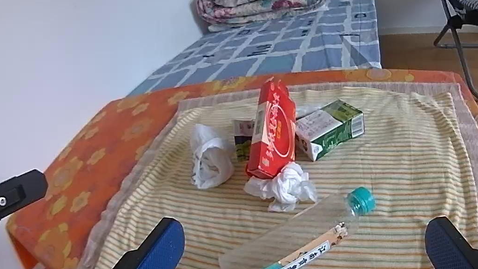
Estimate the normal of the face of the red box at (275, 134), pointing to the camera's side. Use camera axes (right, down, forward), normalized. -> (0.69, -0.22, -0.69)
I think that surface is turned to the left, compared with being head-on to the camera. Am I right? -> no
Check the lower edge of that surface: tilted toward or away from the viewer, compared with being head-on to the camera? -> toward
